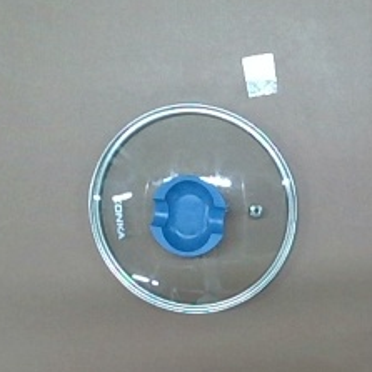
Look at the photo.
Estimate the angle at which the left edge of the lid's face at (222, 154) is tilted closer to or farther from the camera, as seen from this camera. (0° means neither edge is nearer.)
3° farther
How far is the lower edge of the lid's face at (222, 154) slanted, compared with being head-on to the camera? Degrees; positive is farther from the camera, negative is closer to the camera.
0
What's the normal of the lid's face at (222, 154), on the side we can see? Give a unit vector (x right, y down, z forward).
x=-0.11, y=0.05, z=-0.99
